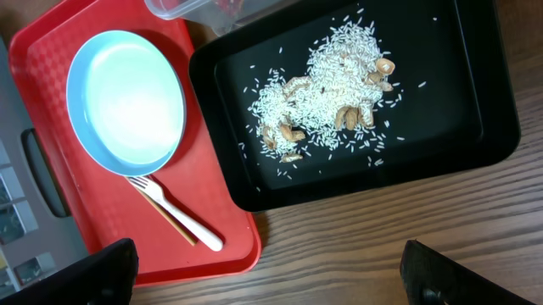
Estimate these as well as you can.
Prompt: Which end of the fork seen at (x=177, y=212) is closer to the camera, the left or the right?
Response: The right end.

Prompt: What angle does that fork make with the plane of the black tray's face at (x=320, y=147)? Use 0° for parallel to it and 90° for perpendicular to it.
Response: 1 degree.

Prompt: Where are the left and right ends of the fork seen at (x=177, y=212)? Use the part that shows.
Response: (x=132, y=174) and (x=221, y=249)

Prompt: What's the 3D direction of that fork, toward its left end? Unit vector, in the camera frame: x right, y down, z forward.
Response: [-0.79, -0.60, 0.12]

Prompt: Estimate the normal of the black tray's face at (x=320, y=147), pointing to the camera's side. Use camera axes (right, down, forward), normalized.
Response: [-0.28, 0.22, -0.94]

